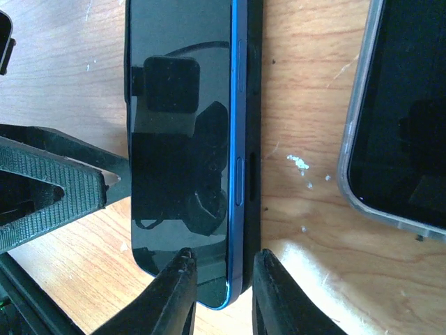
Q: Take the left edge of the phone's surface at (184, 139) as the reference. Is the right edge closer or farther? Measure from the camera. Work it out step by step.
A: Normal (right, down, forward): [-0.62, 0.07, -0.78]
Result: closer
